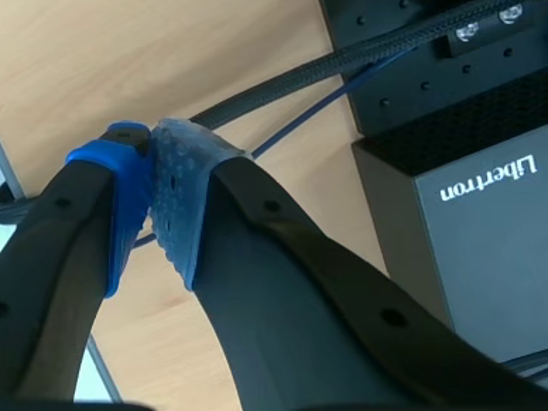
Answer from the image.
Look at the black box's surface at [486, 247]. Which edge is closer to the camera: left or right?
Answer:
Left
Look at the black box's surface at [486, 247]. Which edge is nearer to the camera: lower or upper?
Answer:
Upper
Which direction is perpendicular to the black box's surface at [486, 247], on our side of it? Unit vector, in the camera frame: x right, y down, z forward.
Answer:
x=0.31, y=0.36, z=-0.88
